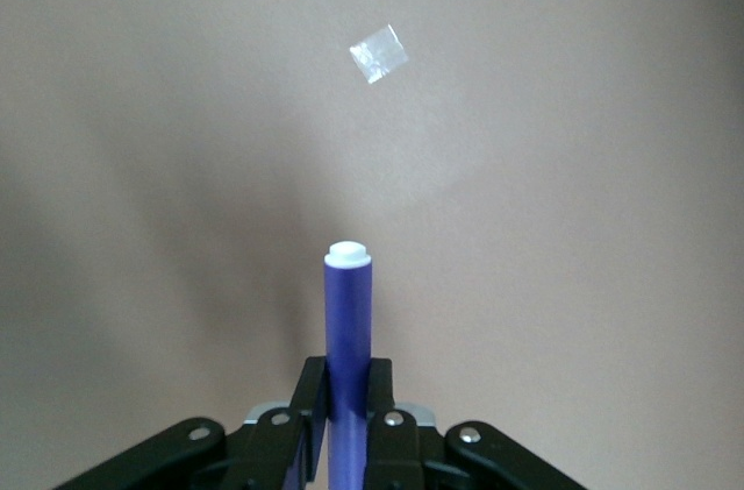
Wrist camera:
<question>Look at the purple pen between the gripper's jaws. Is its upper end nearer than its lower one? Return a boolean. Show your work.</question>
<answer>Ends: upper (347, 241); lower (349, 489)
Axis, lower to upper (right, down, forward): [0.00, -0.96, -0.29]
Result: True</answer>
